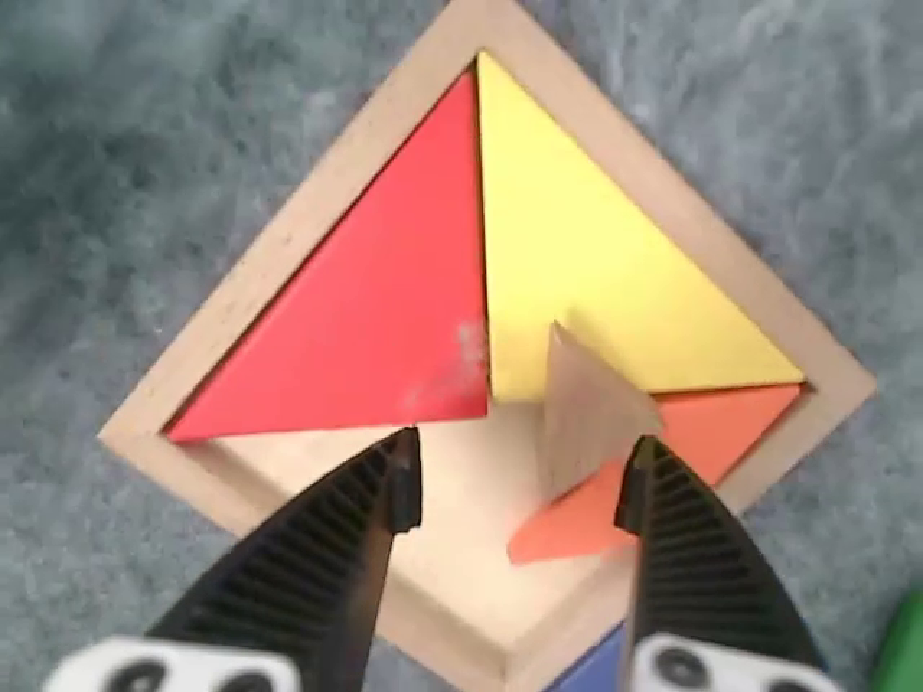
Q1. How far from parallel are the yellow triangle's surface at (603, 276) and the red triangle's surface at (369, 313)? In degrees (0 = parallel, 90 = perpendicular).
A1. 2°

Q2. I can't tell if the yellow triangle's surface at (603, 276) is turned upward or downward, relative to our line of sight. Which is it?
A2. downward

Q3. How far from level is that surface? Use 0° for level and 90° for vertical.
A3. 1°

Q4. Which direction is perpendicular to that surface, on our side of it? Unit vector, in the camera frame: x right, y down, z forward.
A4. (0.05, 0.29, -0.96)

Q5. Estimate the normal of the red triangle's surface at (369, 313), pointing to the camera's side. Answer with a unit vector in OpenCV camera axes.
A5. (0.02, 0.27, -0.96)

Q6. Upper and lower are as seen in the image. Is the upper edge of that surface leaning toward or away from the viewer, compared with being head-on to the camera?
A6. toward the viewer

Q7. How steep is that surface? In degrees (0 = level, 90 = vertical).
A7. 2°

